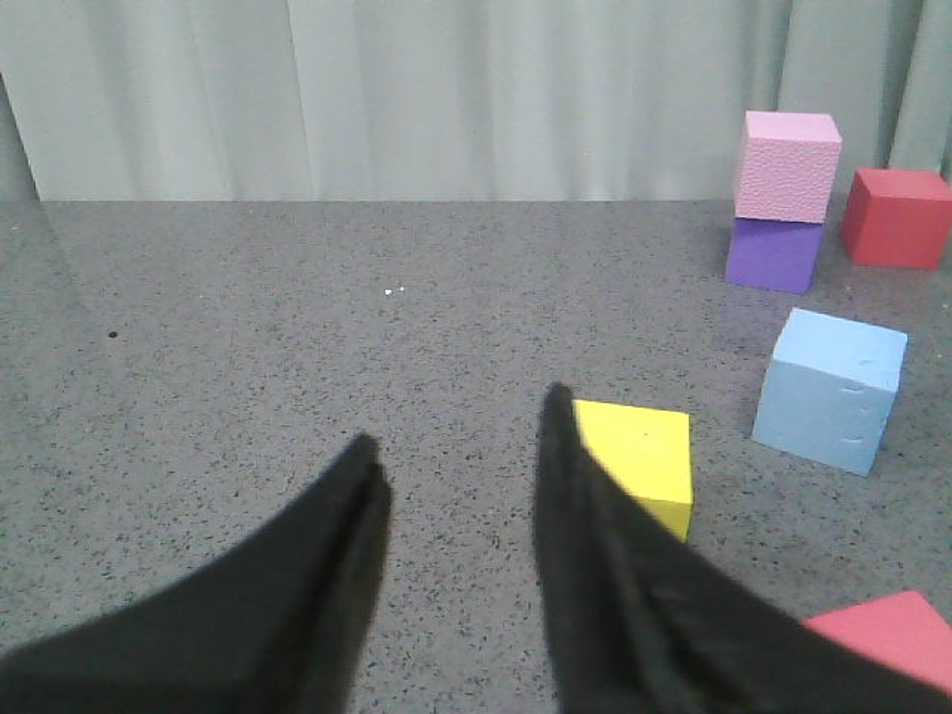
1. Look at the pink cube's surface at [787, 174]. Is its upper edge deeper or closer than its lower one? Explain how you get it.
Normal (right, down, forward): [-0.30, 0.56, -0.77]
Result: Closer.
